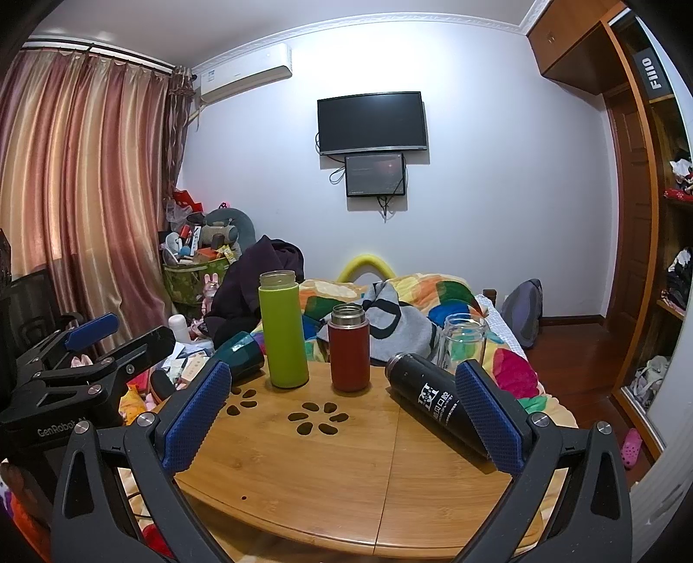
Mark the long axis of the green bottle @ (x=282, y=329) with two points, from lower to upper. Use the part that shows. (x=290, y=388) and (x=277, y=271)
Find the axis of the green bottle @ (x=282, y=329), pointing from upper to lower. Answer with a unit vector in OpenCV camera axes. [0.04, 0.98, 0.19]
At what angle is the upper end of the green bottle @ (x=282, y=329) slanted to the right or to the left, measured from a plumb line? 1 degree to the left
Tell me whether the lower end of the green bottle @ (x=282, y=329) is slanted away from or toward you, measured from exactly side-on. away from me
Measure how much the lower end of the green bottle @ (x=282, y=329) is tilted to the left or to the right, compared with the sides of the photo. 7 degrees to the right
